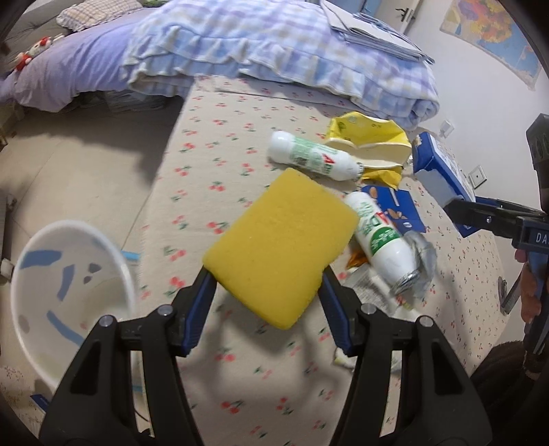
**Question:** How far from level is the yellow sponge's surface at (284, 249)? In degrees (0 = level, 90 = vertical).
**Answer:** 5°.

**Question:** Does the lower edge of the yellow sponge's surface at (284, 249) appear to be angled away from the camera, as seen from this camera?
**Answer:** Nope.

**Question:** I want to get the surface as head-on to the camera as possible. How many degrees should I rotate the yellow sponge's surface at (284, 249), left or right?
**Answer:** Turn it left by 13°.

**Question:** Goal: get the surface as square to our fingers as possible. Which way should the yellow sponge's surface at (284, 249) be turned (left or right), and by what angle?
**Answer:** Turn it left by 10°.

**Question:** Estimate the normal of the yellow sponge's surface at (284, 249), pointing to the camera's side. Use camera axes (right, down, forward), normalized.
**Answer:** (0.17, -0.46, -0.87)

